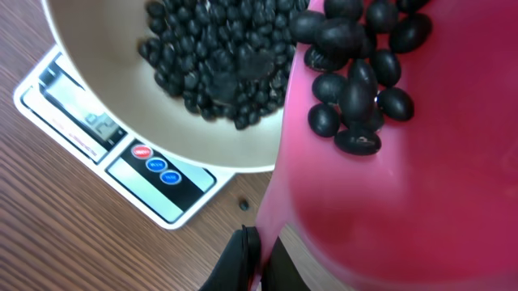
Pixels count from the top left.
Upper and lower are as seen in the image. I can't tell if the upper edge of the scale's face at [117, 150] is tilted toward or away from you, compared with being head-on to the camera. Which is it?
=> Toward.
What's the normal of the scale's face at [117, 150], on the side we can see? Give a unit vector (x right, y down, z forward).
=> x=0.11, y=0.22, z=-0.97
